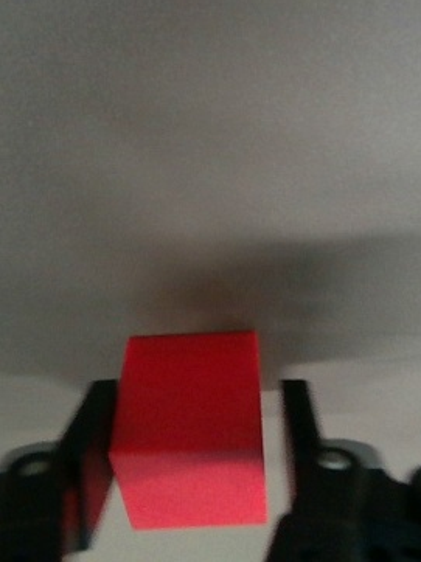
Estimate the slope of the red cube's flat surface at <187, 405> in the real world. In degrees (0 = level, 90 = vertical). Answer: 86 degrees
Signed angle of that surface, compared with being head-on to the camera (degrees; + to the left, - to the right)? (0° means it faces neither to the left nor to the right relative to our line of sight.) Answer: 7
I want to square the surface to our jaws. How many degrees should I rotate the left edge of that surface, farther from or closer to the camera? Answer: turn it 2 degrees closer to the camera
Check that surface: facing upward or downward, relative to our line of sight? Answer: up
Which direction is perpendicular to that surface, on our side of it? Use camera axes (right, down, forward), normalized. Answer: (-0.07, -0.68, -0.73)
